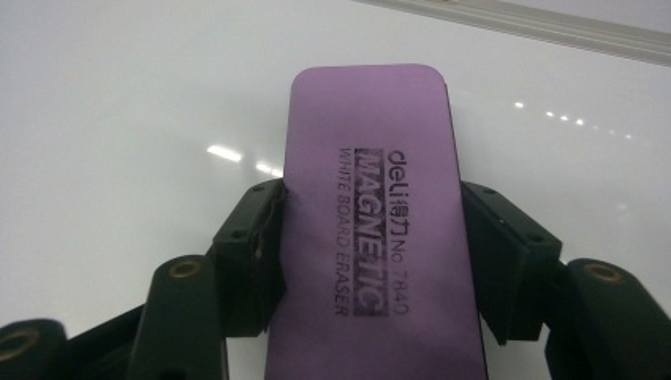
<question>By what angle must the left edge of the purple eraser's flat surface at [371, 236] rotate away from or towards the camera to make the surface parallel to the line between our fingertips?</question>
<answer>turn it towards the camera by 5 deg</answer>
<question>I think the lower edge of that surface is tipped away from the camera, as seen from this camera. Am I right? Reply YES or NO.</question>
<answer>NO</answer>
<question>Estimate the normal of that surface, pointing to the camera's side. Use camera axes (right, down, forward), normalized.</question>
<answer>(-0.07, -0.34, -0.94)</answer>
